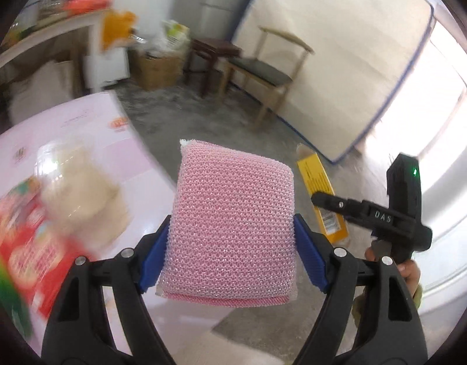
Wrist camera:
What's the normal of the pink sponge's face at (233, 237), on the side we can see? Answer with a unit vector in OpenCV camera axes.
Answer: x=0.16, y=-0.39, z=-0.91
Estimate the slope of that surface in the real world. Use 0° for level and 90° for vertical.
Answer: 15°
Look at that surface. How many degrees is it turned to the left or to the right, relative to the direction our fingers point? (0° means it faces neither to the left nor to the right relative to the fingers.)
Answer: 11° to the right
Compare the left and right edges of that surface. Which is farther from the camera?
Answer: the right edge
